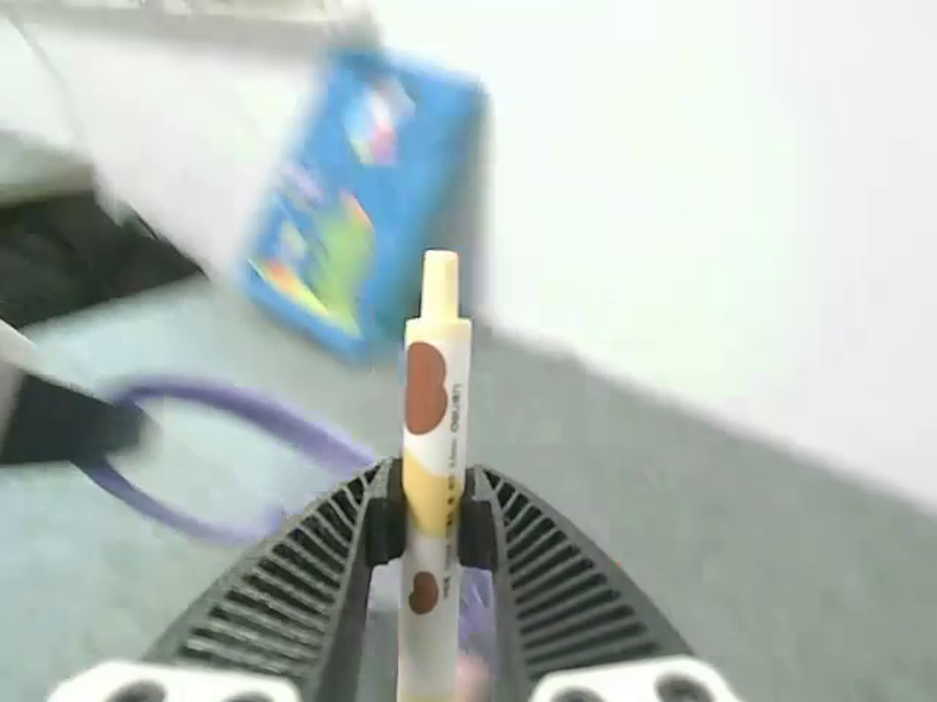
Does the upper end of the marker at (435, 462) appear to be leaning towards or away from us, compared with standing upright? away from us
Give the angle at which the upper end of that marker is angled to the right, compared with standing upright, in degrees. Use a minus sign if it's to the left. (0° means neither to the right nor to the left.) 1
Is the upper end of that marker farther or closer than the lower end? closer
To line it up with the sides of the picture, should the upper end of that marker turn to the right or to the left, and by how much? turn it to the left by 1 degree
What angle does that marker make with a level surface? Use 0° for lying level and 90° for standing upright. 74 degrees
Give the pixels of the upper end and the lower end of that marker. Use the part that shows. (440, 250) and (429, 701)
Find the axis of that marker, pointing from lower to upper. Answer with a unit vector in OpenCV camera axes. [0.03, -0.97, -0.23]
